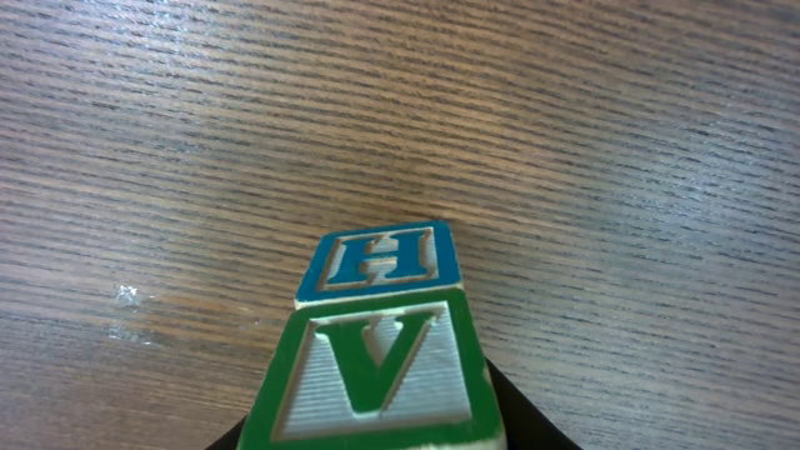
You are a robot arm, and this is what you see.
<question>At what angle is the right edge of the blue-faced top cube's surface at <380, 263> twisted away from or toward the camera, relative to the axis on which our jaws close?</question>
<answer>7° toward the camera</answer>
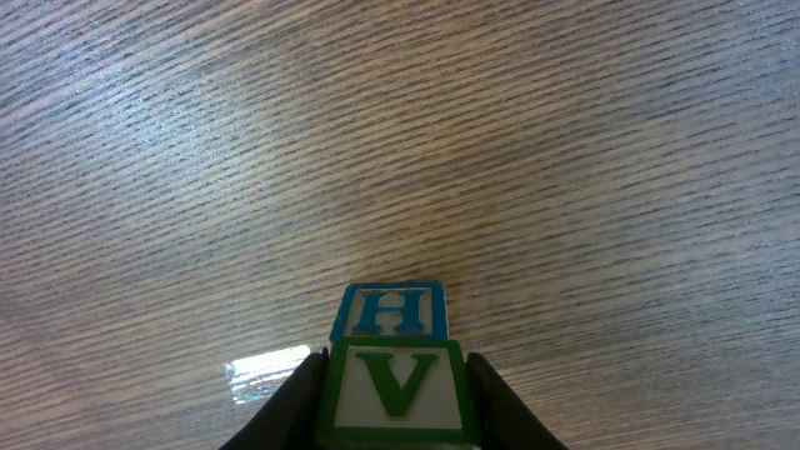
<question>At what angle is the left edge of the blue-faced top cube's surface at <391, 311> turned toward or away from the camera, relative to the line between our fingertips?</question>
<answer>0°</answer>
